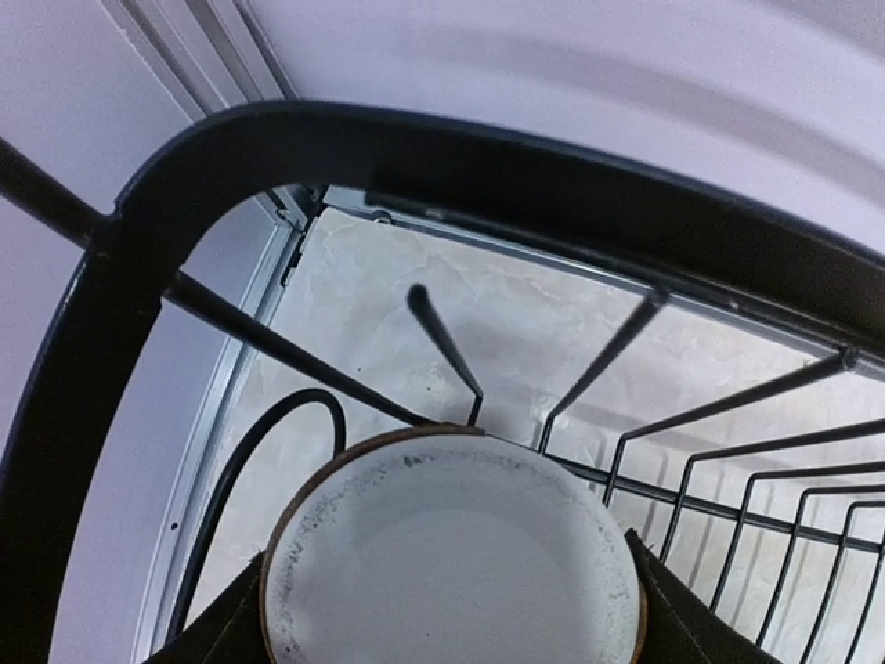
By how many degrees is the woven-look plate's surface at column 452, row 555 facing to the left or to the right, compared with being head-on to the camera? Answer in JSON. {"direction": "right", "degrees": 2}
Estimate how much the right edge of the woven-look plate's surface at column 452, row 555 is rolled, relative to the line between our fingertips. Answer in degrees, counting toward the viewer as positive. -2
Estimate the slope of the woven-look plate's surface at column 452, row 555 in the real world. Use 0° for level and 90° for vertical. 7 degrees.
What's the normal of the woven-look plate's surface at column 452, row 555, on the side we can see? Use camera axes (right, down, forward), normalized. x=0.01, y=-0.29, z=-0.96
